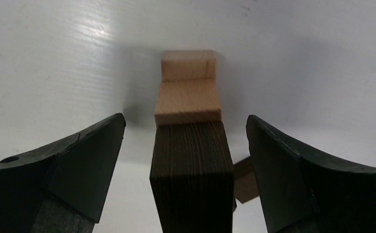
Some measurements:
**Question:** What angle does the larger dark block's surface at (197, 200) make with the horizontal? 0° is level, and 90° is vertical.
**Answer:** 6°

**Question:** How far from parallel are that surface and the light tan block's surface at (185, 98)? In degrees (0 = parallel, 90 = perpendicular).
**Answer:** 83°

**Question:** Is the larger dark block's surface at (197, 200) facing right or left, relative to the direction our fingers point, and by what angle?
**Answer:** right by 2°

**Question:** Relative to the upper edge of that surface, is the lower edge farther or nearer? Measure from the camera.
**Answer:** farther

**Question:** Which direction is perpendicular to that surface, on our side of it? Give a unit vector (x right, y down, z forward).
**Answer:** x=0.00, y=0.52, z=-0.86

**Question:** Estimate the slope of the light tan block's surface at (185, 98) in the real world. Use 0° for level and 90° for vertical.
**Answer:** 89°

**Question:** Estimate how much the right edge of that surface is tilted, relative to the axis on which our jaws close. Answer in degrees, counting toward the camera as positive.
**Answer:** 4

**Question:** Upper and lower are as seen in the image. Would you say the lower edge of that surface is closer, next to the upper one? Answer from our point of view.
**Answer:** yep

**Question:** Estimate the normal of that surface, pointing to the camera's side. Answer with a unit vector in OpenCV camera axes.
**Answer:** x=-0.09, y=-0.78, z=-0.62

